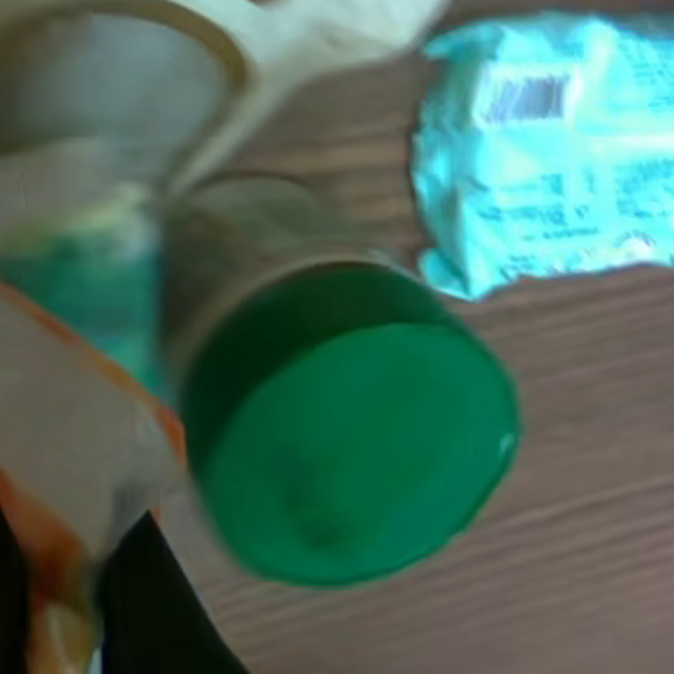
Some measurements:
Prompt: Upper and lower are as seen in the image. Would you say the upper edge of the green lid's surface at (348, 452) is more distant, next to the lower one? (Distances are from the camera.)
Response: No

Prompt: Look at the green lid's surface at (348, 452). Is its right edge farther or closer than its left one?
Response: Farther

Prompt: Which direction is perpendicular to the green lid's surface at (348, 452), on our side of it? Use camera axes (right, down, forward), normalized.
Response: (0.41, 0.48, -0.77)

